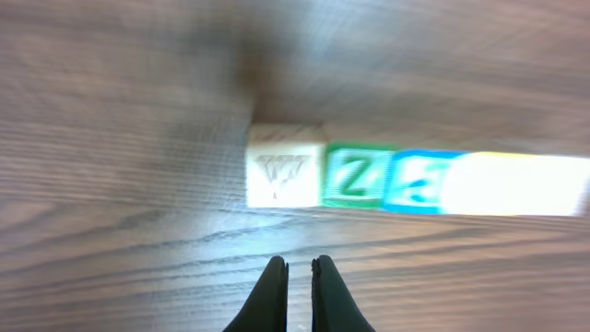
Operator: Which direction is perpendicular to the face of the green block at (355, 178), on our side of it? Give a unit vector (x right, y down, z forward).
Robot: (0.06, 0.34, -0.94)
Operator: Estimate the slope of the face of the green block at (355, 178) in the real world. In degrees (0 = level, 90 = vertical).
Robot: 1°
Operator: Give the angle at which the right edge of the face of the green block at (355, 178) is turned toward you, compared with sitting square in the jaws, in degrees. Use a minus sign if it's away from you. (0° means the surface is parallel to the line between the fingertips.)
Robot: -4
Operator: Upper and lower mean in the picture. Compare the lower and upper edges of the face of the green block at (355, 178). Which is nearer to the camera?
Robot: upper
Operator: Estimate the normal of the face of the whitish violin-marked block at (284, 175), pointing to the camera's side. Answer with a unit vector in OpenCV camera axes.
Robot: (0.06, 0.33, -0.94)
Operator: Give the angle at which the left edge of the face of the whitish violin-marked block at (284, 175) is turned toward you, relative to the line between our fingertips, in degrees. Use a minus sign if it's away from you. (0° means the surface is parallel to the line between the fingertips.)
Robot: 4
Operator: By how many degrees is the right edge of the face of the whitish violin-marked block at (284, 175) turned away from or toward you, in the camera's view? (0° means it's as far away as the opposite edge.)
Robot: 2° away
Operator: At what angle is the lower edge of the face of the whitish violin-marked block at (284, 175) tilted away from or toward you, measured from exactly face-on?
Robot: 21° away
